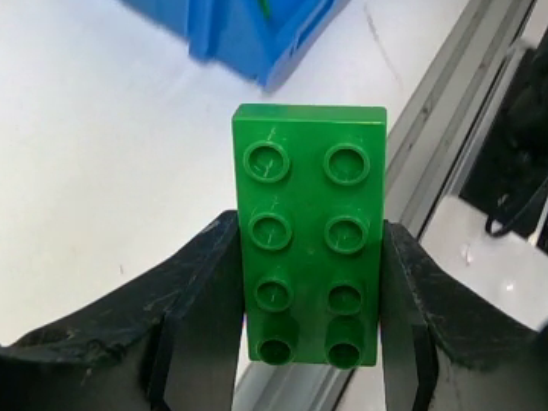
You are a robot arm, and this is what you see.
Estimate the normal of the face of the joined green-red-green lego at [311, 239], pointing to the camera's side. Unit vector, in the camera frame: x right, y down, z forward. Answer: (-0.13, 0.49, -0.86)
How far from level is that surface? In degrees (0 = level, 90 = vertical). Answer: 54°
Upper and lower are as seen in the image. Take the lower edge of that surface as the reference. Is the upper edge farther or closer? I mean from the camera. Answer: Closer
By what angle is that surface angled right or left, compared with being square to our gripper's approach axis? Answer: 2° left
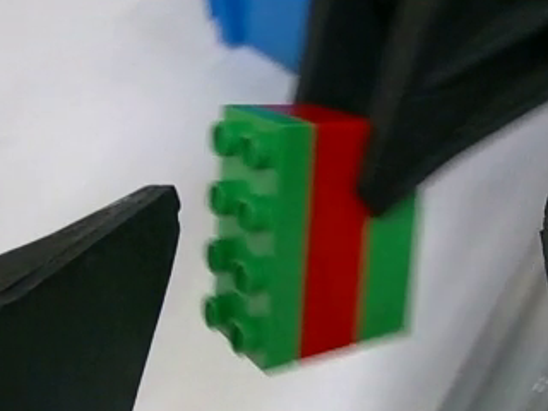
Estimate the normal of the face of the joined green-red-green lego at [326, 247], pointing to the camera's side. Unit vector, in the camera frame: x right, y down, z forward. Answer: (0.48, 0.23, -0.85)
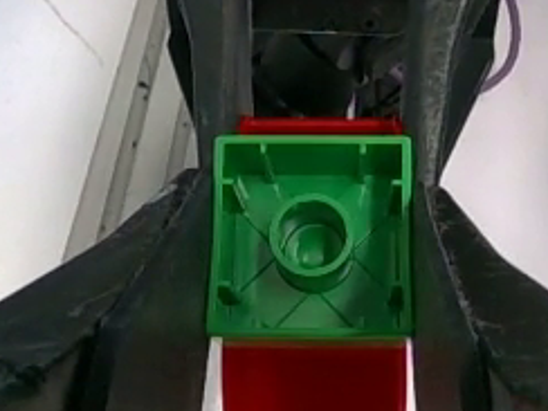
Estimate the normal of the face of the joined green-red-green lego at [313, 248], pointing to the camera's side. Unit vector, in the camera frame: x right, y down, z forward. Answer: (-0.07, -0.22, -0.97)
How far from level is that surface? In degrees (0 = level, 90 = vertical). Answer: 30°
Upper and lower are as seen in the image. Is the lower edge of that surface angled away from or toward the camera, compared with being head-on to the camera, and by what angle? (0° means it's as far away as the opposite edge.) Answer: 10° toward
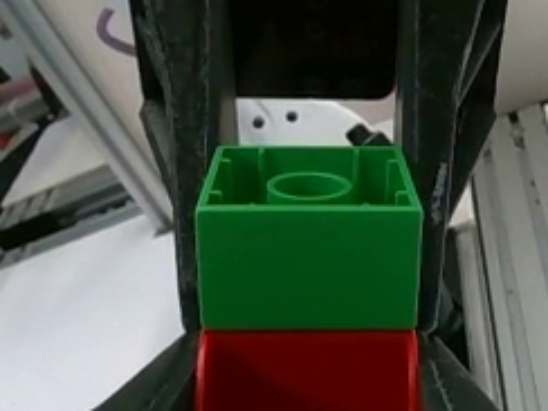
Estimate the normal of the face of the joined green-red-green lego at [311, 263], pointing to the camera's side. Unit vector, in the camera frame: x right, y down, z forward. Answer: (-0.05, 0.24, -0.97)
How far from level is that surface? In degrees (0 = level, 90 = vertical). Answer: 73°
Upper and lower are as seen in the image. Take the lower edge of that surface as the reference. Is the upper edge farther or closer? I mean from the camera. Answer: Closer
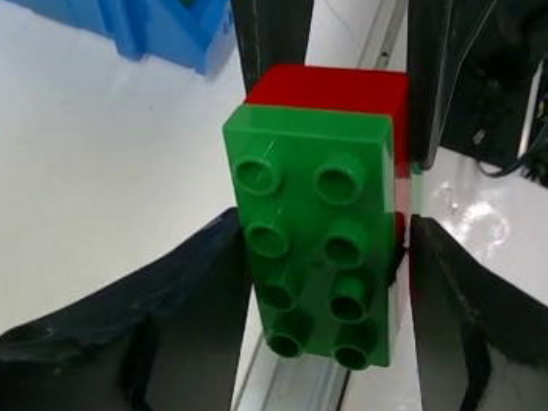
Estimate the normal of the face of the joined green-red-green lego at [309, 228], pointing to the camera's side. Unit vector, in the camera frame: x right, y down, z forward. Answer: (-0.28, 0.59, -0.76)
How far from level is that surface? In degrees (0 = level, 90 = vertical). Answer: 58°
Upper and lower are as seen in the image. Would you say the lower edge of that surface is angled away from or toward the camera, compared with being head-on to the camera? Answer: Away
